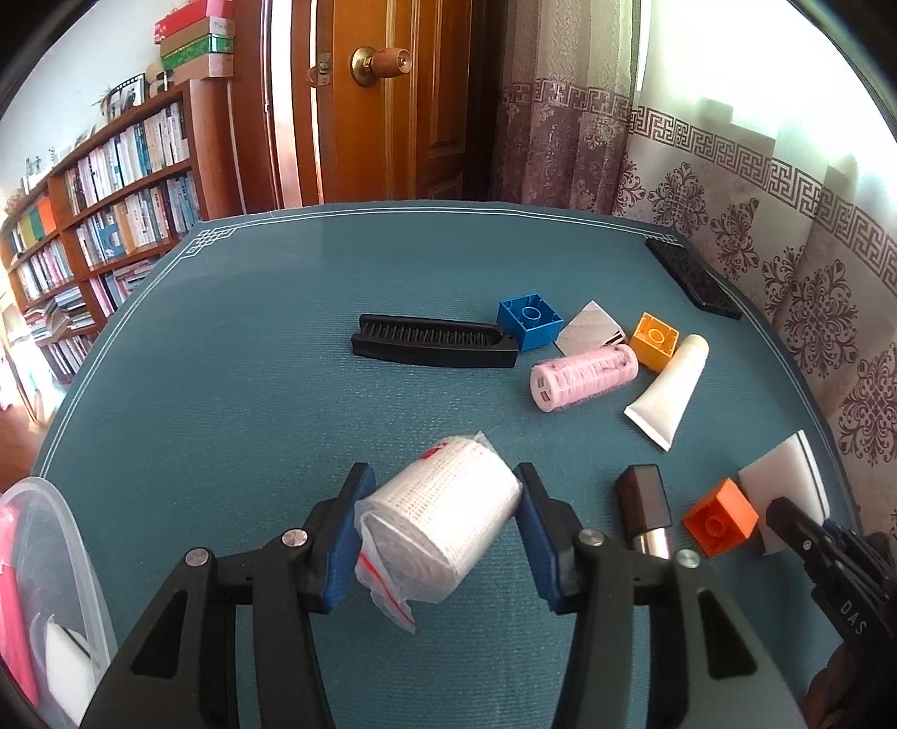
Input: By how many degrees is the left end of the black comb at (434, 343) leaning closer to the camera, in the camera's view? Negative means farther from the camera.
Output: -4
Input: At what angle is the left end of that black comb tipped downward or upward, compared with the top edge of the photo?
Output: 6° upward.
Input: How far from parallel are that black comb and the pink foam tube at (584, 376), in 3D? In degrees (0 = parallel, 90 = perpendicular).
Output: 26°.
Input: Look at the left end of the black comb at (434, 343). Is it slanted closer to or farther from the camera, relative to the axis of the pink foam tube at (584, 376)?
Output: Farther from the camera.
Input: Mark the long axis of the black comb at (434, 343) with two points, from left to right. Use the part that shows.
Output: (351, 335) and (517, 353)
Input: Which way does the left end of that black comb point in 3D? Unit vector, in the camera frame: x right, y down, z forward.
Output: x=-0.99, y=-0.11, z=0.02
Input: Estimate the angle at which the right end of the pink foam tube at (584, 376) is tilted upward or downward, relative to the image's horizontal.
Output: 18° upward.
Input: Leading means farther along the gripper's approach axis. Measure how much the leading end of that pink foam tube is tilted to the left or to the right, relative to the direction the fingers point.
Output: 74° to the right.
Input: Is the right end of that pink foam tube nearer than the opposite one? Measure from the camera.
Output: No.
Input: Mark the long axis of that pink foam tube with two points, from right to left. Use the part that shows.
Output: (636, 359) and (531, 392)
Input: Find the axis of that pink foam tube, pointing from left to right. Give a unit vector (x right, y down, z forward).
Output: x=0.94, y=-0.23, z=0.26
